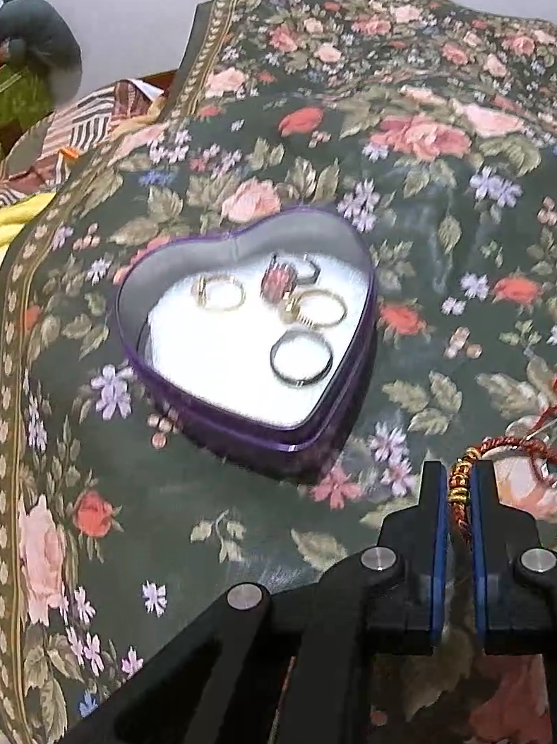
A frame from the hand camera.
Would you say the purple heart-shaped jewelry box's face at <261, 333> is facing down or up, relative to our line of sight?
up
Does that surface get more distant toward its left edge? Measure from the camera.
yes
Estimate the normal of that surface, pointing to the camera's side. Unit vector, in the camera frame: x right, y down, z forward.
(-0.18, -0.53, -0.83)
